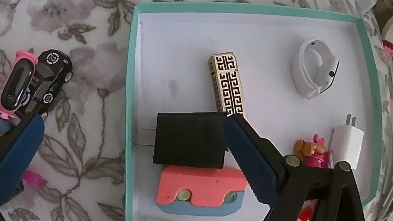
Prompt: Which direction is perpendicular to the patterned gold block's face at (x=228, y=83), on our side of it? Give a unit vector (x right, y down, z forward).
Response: [0.17, -0.08, -0.98]

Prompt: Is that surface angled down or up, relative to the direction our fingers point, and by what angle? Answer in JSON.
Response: {"direction": "up", "degrees": 35}

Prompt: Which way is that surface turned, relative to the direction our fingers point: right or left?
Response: Left.

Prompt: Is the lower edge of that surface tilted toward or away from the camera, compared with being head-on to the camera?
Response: Toward.

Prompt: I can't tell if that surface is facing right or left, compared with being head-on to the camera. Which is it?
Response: Right.

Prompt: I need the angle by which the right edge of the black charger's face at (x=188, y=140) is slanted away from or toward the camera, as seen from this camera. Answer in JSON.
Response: {"direction": "away", "degrees": 4}

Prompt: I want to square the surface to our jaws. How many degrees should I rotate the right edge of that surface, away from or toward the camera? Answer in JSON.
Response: {"turn": "away", "degrees": 11}

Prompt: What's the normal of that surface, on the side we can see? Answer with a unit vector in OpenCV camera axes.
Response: [0.10, -0.07, -0.99]

